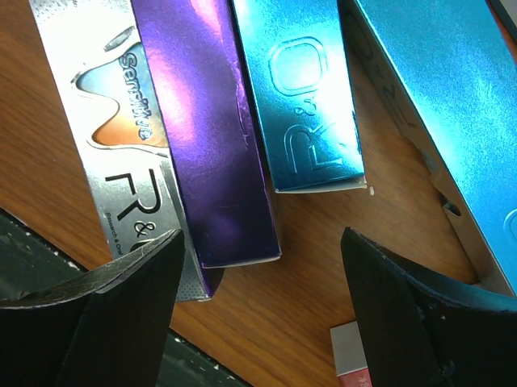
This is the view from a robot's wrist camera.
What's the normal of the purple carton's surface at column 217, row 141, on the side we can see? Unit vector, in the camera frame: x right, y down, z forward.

x=-0.16, y=0.23, z=-0.96

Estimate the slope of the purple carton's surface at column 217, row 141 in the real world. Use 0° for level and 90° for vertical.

3°

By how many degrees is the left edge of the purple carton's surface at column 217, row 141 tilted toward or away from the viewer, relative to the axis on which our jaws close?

Away from the viewer by 8°

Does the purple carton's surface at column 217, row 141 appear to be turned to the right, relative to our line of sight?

No

